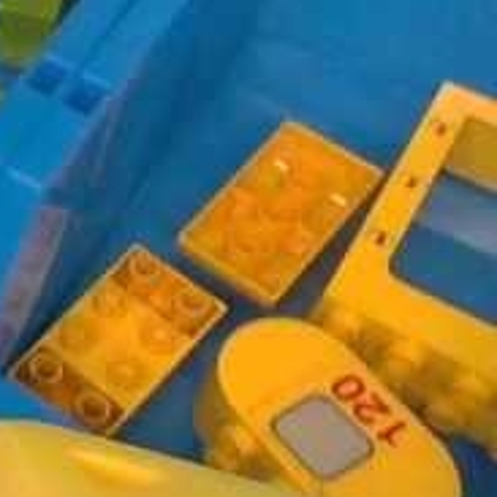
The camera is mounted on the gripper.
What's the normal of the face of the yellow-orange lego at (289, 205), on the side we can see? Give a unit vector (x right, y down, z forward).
[0.23, -0.47, -0.85]
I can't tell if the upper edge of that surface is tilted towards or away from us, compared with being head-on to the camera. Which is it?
Away.
